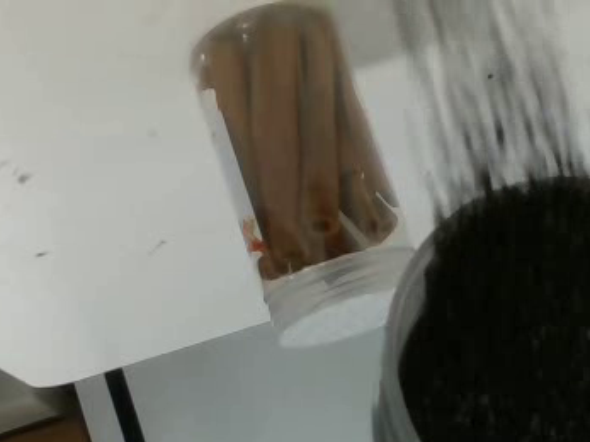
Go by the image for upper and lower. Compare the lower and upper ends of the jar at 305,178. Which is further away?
Upper.

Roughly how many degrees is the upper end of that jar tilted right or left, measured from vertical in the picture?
Left by 17°.

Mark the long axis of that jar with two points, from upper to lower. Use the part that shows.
252,9 and 354,333

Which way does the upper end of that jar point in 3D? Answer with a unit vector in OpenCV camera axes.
(-0.28, -0.90, 0.33)

